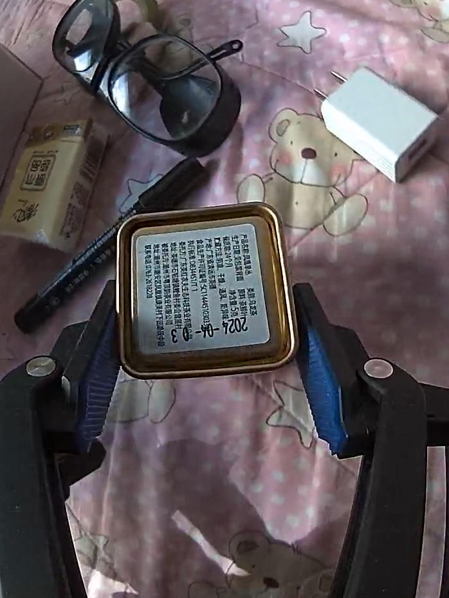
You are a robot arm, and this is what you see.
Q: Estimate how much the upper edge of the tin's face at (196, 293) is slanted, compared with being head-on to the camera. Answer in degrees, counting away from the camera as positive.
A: 12
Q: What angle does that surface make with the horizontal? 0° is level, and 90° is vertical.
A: 17 deg
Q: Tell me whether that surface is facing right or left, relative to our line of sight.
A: left
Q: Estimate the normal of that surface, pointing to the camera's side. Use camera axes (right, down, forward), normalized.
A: (-0.10, -0.19, -0.98)
